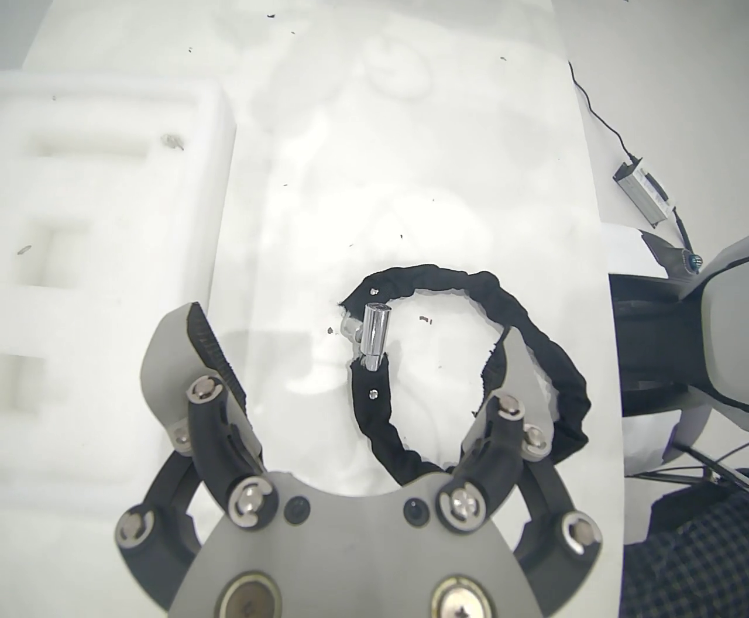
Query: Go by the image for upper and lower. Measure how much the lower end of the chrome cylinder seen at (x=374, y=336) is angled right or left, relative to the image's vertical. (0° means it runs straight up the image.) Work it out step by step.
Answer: Ends: lower (x=370, y=371); upper (x=377, y=302)
Result: 6° left
